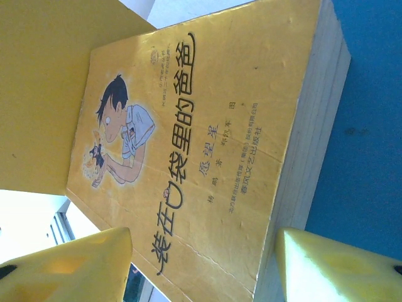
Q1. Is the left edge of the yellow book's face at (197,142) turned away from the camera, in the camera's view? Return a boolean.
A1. true

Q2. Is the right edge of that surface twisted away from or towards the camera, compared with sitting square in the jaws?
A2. towards the camera

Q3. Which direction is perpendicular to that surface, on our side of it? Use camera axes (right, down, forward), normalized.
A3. (-0.70, -0.11, -0.71)

